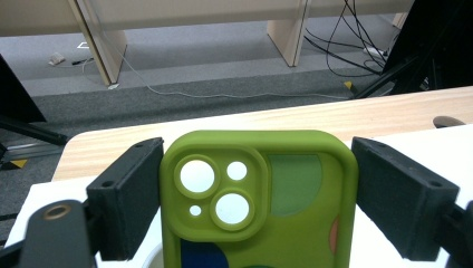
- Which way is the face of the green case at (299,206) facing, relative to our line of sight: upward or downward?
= Downward.
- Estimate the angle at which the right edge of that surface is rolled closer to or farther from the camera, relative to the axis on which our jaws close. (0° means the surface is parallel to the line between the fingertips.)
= 0°.
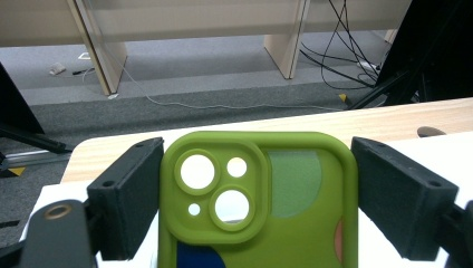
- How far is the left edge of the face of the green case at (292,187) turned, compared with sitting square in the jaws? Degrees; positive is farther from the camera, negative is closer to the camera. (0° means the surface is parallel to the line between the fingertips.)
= -2
